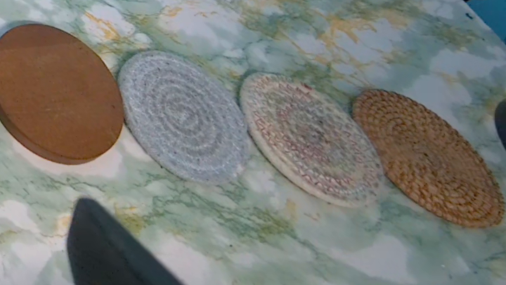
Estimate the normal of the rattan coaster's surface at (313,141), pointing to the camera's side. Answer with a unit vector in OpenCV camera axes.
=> (0.62, -0.45, -0.65)
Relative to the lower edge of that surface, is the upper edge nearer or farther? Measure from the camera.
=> farther
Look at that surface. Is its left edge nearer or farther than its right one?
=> nearer
